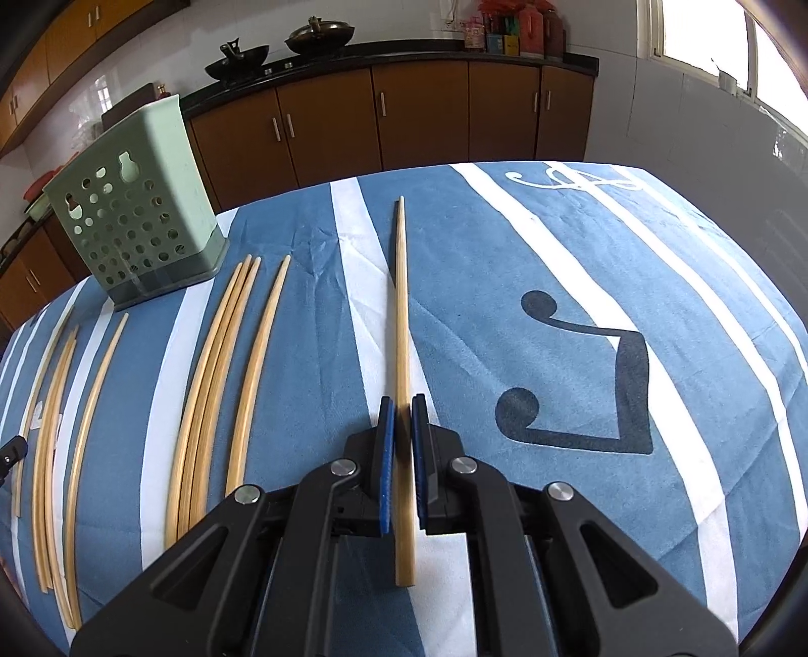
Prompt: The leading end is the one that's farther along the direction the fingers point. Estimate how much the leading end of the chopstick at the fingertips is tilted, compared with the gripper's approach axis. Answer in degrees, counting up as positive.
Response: 36

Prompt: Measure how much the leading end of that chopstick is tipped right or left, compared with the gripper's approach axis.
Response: Left by 1 degree.

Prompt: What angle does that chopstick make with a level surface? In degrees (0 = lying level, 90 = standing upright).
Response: 1 degree.

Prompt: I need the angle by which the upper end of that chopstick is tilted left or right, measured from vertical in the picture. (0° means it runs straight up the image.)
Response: Left by 1 degree.

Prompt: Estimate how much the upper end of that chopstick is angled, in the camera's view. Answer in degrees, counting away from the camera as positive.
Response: 43

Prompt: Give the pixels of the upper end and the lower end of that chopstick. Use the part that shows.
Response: 400,196 and 405,586

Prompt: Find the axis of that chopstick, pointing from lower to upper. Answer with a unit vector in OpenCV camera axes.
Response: [-0.01, -0.77, 0.64]

